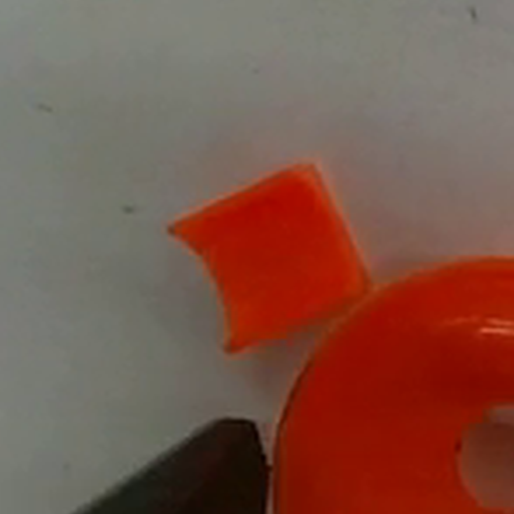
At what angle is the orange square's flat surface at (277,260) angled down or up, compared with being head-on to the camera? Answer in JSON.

{"direction": "down", "degrees": 4}

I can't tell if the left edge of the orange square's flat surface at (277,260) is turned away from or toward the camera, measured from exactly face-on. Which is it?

away

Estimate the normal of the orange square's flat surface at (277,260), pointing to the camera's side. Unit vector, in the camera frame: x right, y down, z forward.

[-0.30, 0.06, -0.95]

